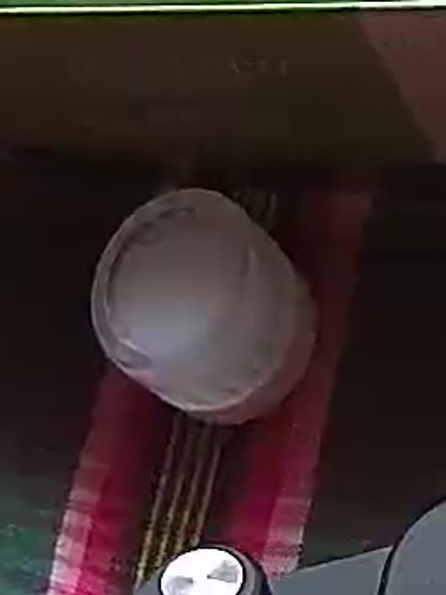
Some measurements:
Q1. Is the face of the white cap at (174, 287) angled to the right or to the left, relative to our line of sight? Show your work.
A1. Normal (right, down, forward): x=-0.47, y=-0.41, z=-0.78
Result: to the left

